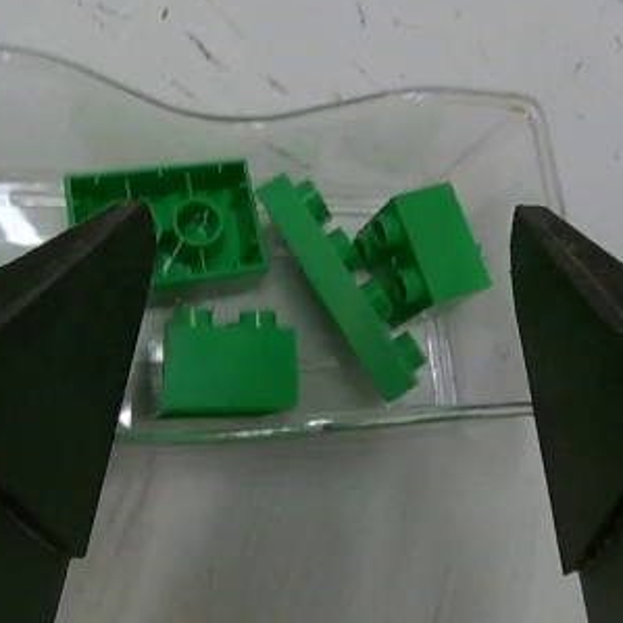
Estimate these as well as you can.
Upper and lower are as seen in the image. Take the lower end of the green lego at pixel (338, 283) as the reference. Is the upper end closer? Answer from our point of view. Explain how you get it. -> Ends: upper (276, 176); lower (403, 393)
Axis, lower to upper (right, down, forward): x=-0.50, y=-0.86, z=0.13
Result: no
